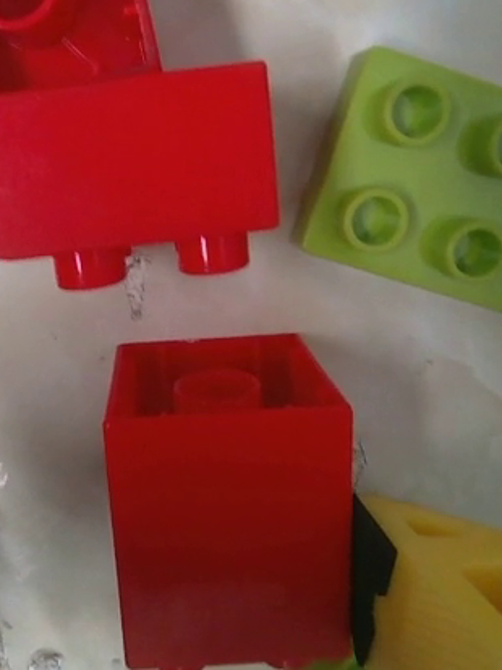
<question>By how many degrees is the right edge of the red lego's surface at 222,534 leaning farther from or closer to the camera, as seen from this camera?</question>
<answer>Farther from the camera by 5°.</answer>
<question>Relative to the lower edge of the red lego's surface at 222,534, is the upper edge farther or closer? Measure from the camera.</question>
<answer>Closer.</answer>
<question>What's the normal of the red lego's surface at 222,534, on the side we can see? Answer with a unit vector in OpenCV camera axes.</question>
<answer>(0.13, 0.26, -0.96)</answer>
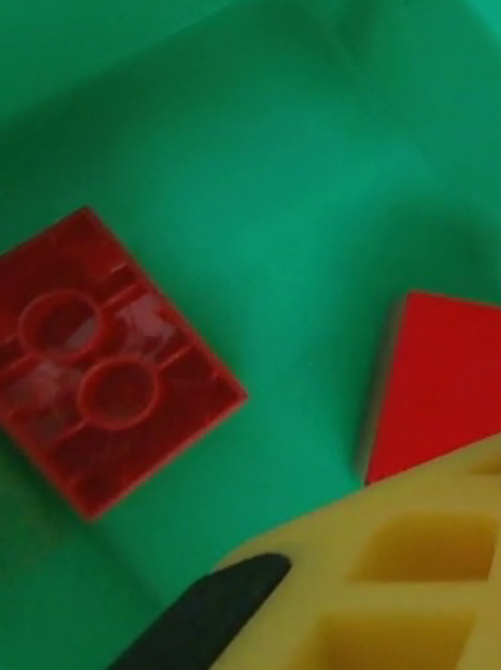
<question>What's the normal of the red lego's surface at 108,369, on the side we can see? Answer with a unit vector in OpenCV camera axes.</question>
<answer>(-0.03, 0.00, -1.00)</answer>
